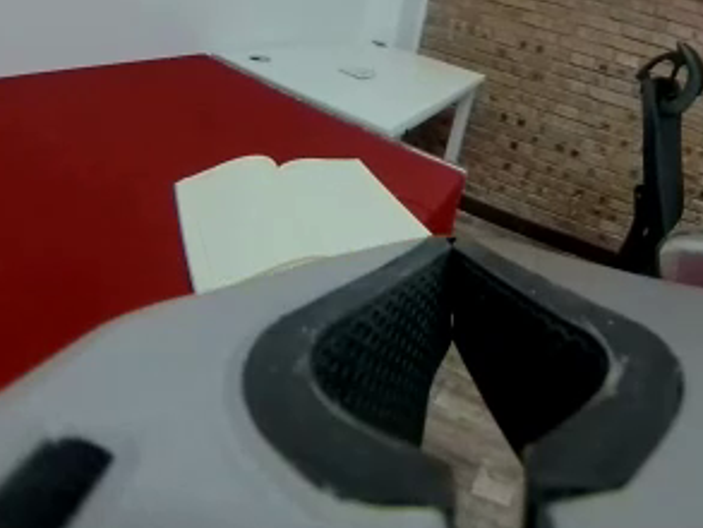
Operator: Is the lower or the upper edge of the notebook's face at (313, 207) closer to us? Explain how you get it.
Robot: Normal (right, down, forward): x=0.18, y=-0.74, z=-0.65
Result: the lower edge
